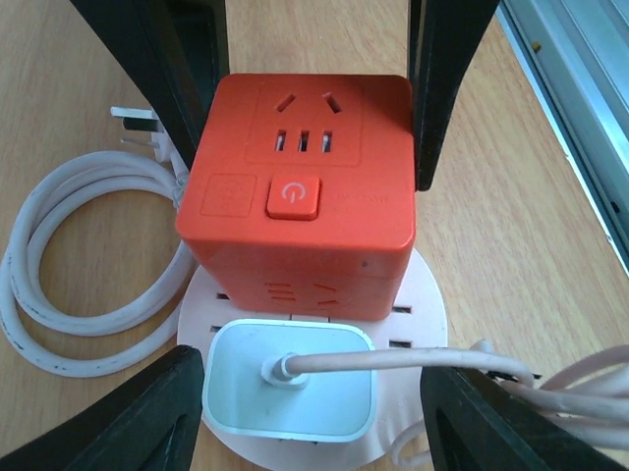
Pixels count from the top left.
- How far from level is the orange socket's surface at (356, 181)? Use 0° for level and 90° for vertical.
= 2°
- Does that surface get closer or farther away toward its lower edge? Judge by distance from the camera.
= closer
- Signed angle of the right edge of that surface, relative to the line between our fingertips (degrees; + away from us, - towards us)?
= -4
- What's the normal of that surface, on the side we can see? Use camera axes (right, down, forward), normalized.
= (-0.07, -0.44, -0.90)
